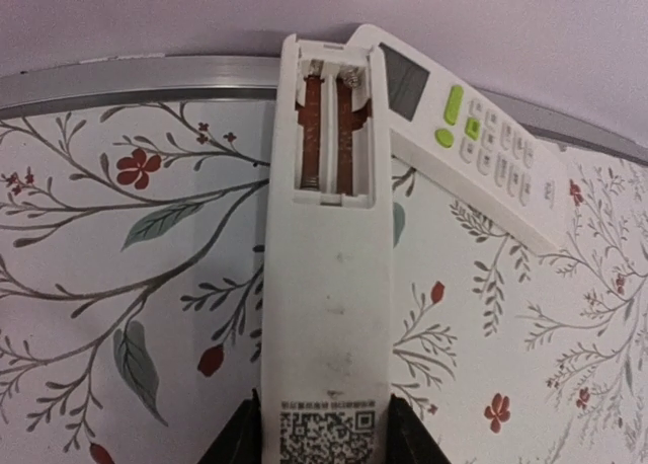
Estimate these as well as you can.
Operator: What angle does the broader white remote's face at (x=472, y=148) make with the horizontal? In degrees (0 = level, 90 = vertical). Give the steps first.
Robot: Normal (right, down, forward): x=0.27, y=-0.23, z=-0.94
Up: x=0.29, y=-0.28, z=-0.92
Result: 3 degrees
